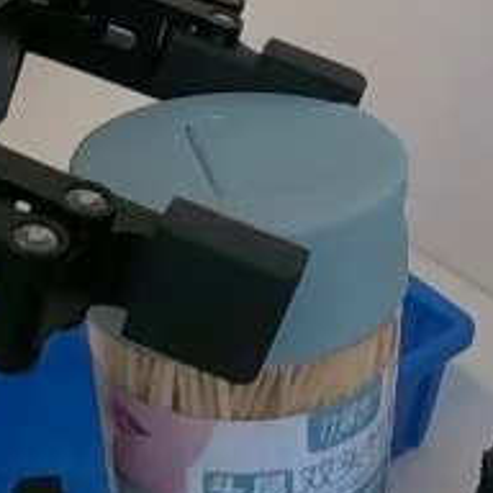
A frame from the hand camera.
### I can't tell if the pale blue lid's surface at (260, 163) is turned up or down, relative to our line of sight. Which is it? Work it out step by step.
Normal (right, down, forward): [-0.02, -0.85, -0.53]
Result: Up

